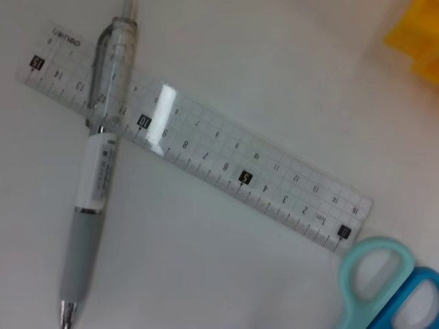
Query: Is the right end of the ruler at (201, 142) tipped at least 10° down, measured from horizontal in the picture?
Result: yes
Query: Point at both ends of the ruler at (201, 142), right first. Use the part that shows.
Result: (359, 233) and (31, 44)
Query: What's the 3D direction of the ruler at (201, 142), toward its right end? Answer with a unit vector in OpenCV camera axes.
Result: (0.87, 0.50, -0.03)
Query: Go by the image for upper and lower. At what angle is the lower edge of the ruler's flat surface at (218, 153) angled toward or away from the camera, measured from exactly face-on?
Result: toward by 3°
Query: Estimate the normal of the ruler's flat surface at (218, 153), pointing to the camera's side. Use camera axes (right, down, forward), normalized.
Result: (-0.02, -0.03, -1.00)
